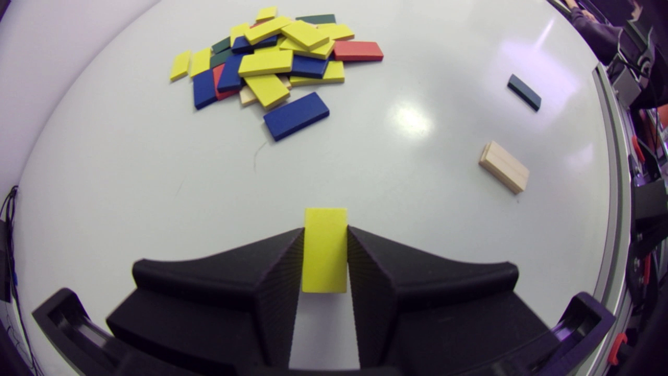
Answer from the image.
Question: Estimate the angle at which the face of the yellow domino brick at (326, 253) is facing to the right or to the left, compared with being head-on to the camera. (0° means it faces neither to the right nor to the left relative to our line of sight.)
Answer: 1° right

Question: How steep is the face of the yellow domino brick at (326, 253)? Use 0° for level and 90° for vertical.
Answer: 8°

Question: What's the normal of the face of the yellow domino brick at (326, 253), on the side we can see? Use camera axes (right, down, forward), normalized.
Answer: x=0.05, y=-0.21, z=-0.98

